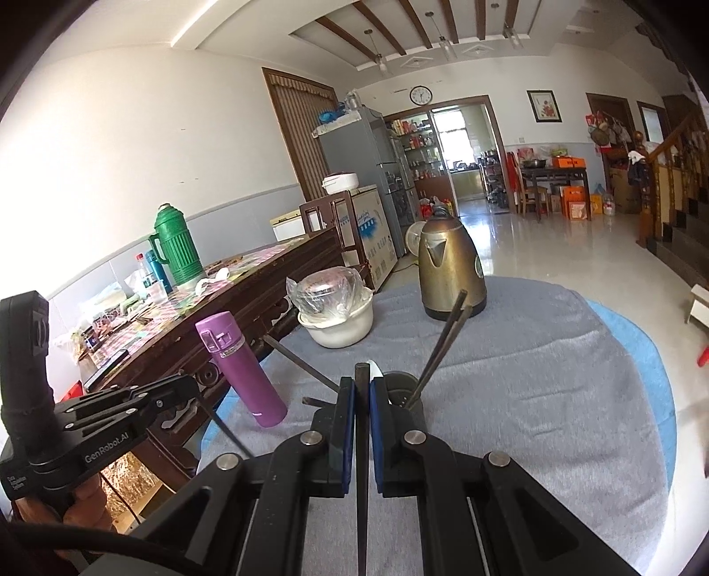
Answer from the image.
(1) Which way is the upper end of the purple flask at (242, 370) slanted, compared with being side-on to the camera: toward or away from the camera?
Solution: toward the camera
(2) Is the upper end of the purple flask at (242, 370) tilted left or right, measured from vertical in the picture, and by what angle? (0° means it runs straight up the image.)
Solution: 31 degrees left
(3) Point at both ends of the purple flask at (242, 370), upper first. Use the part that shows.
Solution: (211, 314) and (276, 424)
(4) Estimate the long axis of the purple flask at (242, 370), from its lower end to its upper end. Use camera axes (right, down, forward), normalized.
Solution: x=-0.26, y=-0.90, z=-0.36
